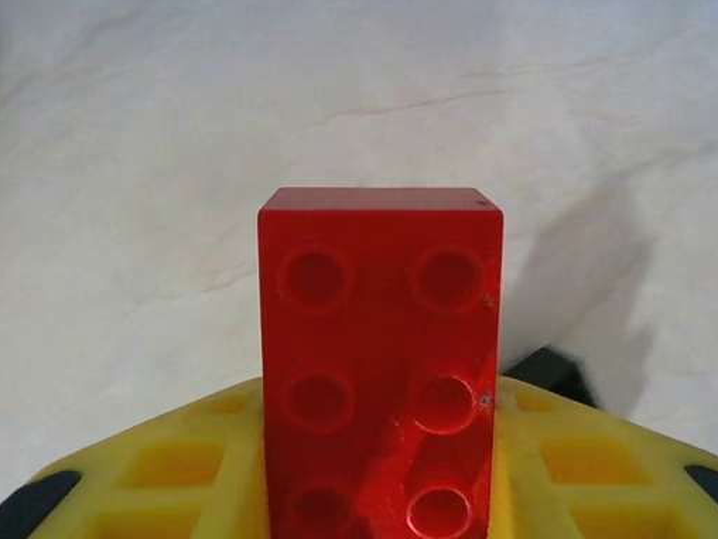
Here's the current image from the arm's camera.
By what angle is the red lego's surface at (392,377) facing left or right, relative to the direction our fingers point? 0°
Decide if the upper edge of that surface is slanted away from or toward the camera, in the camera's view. toward
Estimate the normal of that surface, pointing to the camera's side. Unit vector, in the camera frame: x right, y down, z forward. [-0.02, 0.23, -0.97]
